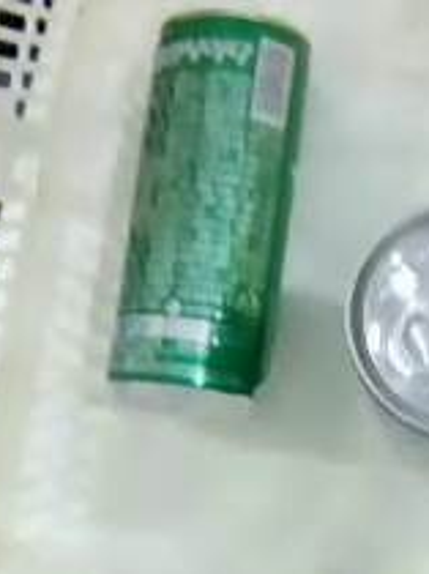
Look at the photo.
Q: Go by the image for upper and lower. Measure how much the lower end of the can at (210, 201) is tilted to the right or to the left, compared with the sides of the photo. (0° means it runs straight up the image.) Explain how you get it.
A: Ends: lower (185, 388); upper (237, 15)
Result: left by 8°
